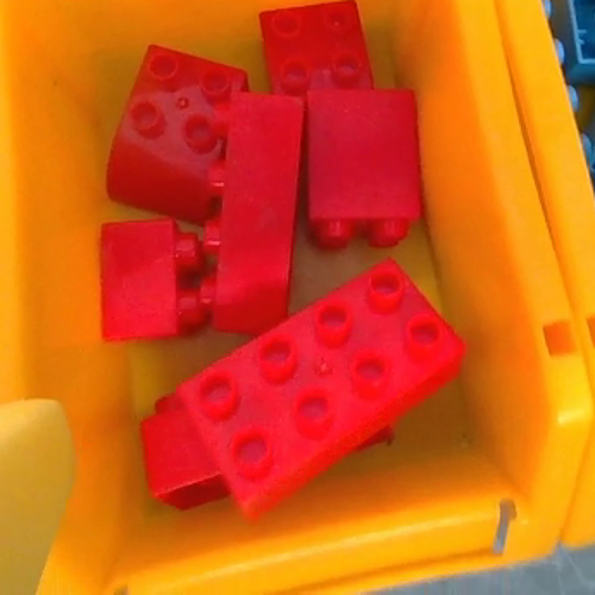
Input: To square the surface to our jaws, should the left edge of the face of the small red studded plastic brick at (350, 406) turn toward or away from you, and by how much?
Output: Turn it 1 degree away from me
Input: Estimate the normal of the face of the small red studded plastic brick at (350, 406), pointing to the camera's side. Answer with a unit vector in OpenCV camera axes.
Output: x=-0.11, y=-0.23, z=-0.97
